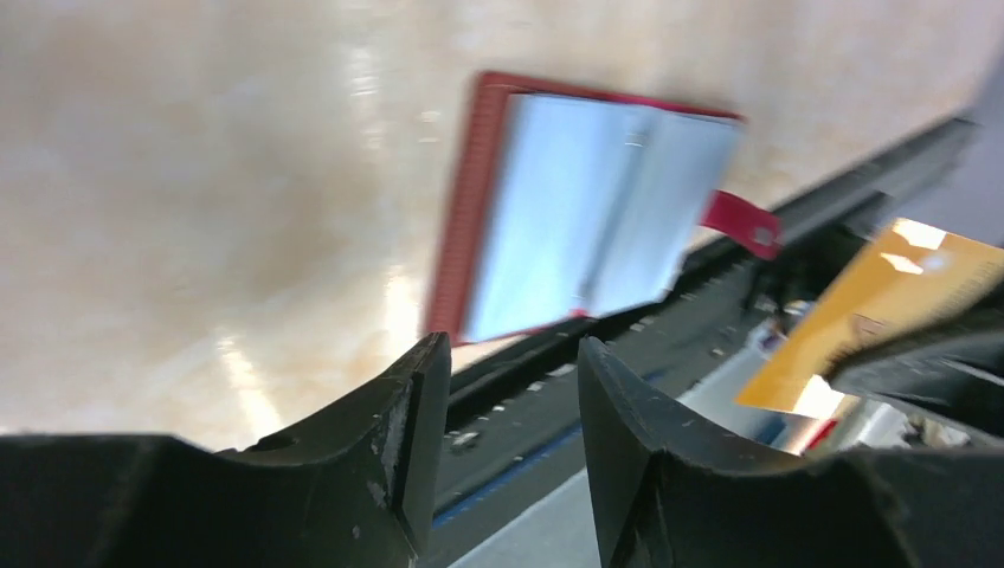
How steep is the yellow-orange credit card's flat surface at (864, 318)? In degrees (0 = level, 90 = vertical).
34°.

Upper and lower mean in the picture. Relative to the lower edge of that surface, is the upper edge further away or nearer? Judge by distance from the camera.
Nearer.

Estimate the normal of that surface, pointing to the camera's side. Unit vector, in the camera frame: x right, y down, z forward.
x=0.03, y=0.59, z=-0.81

